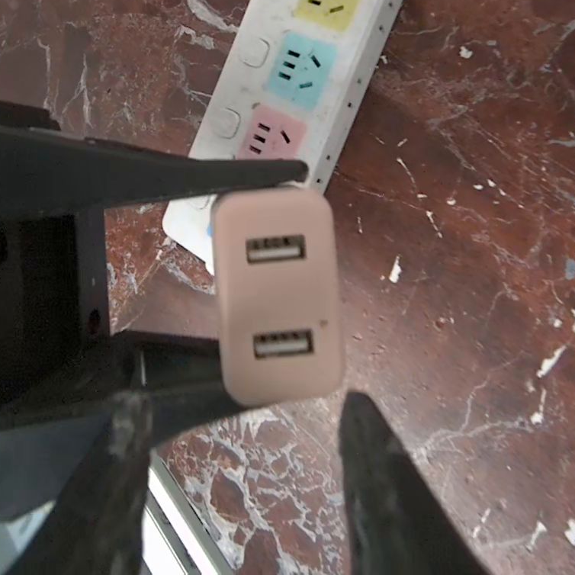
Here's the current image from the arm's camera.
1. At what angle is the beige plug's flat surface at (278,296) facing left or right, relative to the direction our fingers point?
0 degrees.
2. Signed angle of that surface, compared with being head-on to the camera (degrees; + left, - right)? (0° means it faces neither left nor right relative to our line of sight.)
-5
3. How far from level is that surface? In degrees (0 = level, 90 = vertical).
31 degrees.
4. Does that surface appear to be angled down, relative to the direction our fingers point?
No.
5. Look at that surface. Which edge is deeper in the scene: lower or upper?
The lower edge.
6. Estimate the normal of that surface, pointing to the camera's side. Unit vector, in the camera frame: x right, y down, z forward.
(0.11, 0.18, -0.98)
